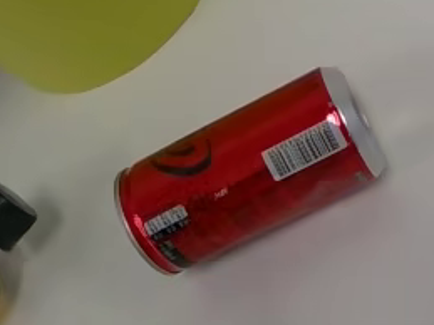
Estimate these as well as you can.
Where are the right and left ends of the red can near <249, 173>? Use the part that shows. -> <362, 112> and <131, 238>
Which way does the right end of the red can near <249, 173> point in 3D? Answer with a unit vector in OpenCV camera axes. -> [0.84, -0.47, -0.28]
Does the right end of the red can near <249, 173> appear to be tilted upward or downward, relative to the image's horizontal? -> up
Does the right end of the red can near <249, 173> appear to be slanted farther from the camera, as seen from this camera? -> no
